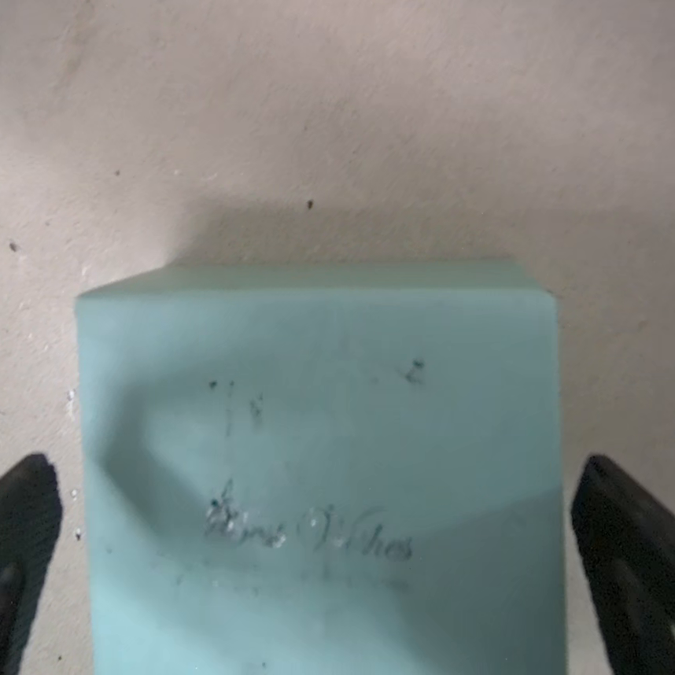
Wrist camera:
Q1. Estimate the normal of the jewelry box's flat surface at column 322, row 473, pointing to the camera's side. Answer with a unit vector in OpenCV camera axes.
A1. [-0.16, 0.20, -0.97]

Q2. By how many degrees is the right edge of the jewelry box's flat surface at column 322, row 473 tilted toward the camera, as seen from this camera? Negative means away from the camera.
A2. 12

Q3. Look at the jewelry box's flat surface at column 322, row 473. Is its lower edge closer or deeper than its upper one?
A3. deeper

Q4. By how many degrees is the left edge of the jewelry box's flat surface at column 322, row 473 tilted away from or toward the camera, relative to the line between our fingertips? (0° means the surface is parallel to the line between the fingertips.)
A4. 11 degrees away

